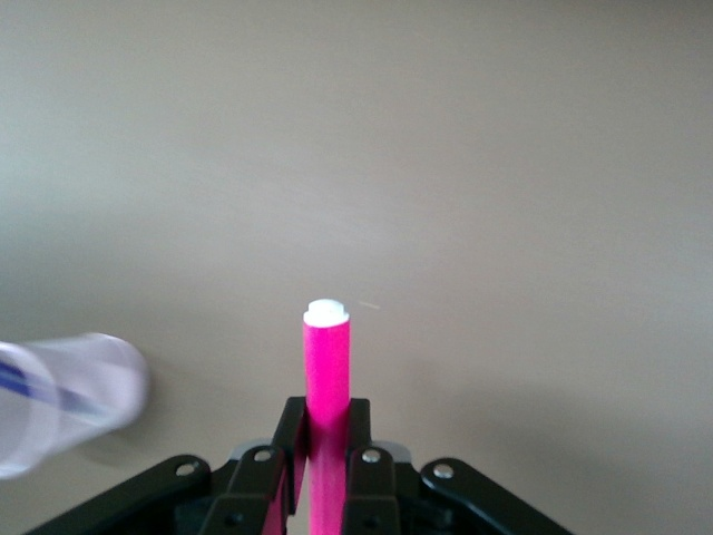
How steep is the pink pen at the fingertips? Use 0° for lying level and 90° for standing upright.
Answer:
17 deg
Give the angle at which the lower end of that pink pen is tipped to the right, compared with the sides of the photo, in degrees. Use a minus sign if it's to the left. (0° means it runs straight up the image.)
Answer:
0
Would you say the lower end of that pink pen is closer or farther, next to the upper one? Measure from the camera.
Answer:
farther
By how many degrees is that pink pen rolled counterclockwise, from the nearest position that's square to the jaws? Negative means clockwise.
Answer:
-2
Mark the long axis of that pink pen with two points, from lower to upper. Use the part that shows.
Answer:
[328, 534] and [327, 299]
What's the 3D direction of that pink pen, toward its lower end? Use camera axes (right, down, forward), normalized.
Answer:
[-0.01, 0.97, 0.24]
